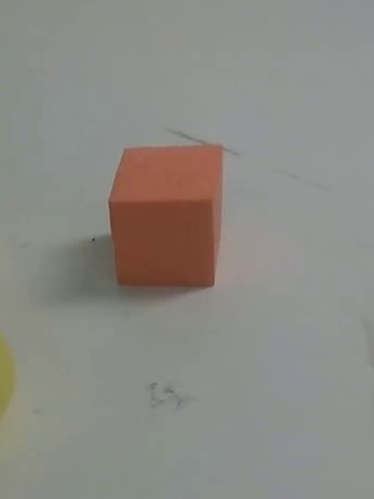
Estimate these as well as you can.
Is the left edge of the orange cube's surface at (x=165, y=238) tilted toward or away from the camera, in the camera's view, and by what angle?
Away by 8 degrees

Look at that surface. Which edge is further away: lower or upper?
Lower

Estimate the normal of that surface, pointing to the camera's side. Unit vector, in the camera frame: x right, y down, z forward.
x=-0.09, y=0.60, z=-0.80

